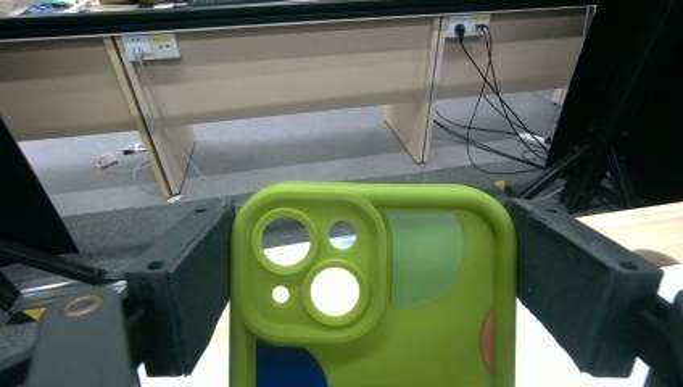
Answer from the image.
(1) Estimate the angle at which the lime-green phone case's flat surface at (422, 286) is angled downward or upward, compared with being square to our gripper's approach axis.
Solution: 17 degrees up
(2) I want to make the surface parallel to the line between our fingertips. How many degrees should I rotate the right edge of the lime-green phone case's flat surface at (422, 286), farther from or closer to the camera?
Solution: turn it 1 degree closer to the camera
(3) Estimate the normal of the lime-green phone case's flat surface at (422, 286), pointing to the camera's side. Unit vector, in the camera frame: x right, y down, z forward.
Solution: x=0.03, y=0.01, z=-1.00
